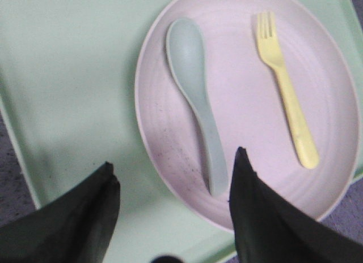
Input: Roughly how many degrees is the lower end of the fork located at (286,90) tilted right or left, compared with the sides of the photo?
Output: Right by 20°.
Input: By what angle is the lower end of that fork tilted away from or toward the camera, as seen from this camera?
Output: Toward by 3°.
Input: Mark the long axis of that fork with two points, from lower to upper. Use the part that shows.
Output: (314,168) and (258,14)
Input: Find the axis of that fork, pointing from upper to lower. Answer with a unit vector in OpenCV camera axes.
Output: x=0.32, y=0.95, z=-0.04
